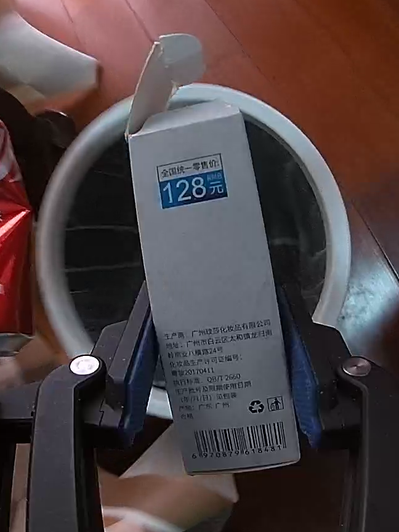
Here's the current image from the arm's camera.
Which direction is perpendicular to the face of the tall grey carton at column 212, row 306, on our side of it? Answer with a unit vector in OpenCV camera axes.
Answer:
(-0.20, 0.06, -0.98)
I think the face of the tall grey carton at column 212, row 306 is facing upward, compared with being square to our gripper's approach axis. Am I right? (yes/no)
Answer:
yes
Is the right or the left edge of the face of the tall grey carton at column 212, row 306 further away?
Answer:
the left edge
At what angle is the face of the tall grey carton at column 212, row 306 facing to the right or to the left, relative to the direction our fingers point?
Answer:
to the left by 10 degrees
